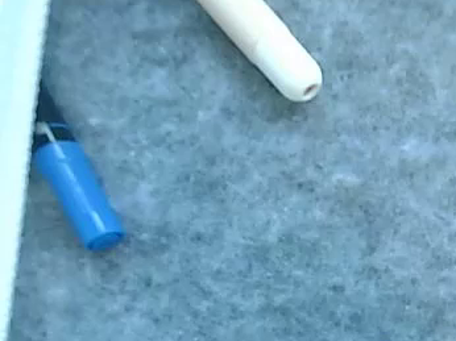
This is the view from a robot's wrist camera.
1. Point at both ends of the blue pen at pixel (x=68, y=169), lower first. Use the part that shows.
(x=106, y=249) and (x=29, y=84)
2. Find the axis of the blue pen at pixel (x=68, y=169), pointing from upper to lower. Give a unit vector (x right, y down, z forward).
x=0.39, y=0.85, z=-0.35
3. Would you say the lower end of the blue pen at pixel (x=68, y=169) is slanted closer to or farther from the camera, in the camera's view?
closer
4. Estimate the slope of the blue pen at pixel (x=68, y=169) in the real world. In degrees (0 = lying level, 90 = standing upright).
3 deg
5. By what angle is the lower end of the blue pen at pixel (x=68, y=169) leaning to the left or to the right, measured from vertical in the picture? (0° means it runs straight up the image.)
right by 25 deg
